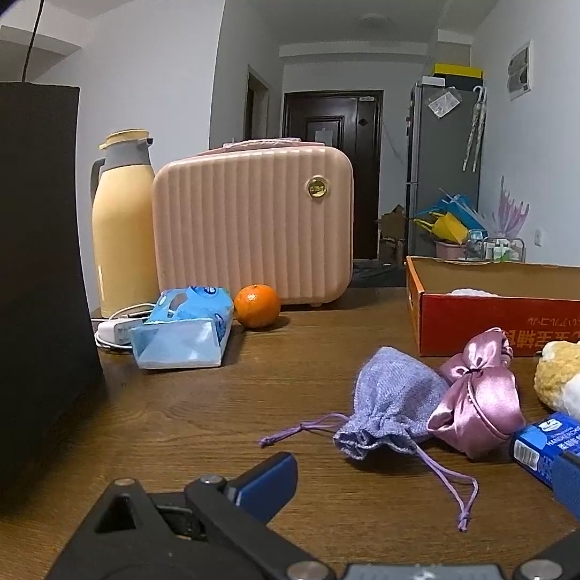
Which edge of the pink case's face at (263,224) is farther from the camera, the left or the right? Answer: left
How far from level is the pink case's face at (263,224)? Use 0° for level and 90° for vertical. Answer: 90°
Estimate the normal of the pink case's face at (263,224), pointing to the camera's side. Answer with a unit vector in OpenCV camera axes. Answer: [-0.13, 0.25, -0.96]
